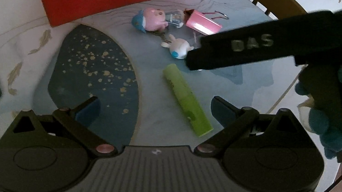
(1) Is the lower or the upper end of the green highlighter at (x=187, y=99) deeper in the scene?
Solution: upper
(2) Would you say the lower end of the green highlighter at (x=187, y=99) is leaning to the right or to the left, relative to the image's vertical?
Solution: right
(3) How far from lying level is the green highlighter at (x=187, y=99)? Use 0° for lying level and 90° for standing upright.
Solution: 0 deg
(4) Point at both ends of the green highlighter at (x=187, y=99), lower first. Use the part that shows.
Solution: (x=205, y=134) and (x=168, y=64)
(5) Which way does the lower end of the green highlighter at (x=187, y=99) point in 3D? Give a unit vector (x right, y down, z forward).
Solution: (0.42, 0.84, -0.35)
